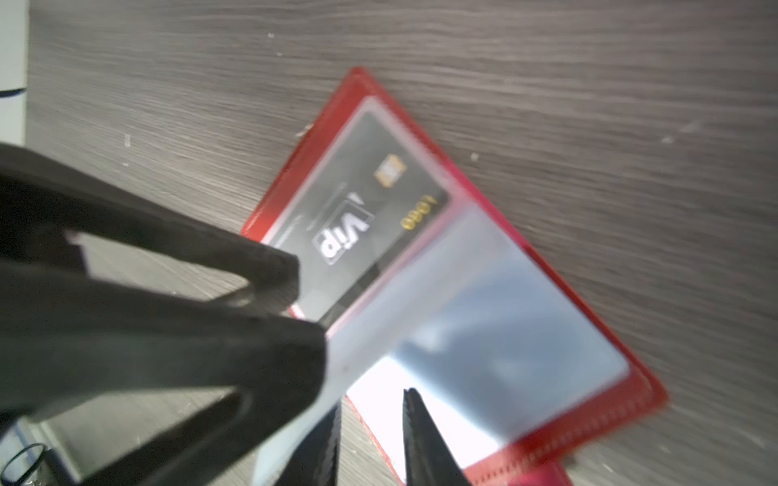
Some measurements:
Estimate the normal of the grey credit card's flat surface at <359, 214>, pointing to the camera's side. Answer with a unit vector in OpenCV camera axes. x=-0.40, y=0.04, z=-0.92
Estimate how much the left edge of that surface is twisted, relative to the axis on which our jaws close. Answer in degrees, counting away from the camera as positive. 27
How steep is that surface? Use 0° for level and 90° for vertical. 1 deg
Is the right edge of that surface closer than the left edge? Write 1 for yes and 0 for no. 1
